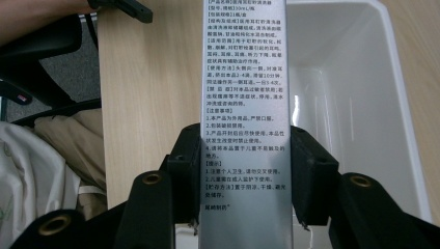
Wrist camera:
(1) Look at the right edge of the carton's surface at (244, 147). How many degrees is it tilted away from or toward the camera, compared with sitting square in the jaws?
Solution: away from the camera by 1°
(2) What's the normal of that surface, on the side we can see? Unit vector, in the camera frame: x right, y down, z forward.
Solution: x=0.02, y=-0.16, z=-0.99
